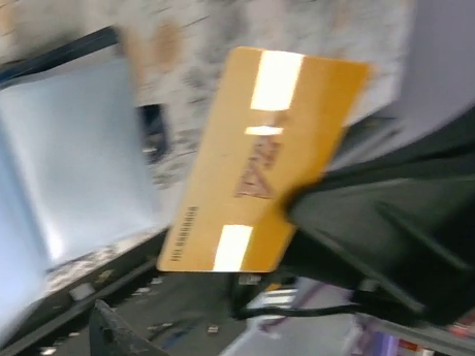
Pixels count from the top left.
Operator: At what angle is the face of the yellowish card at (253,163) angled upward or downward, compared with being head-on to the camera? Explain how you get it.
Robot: Normal (right, down, forward): [0.47, 0.41, -0.78]
Result: 26 degrees down
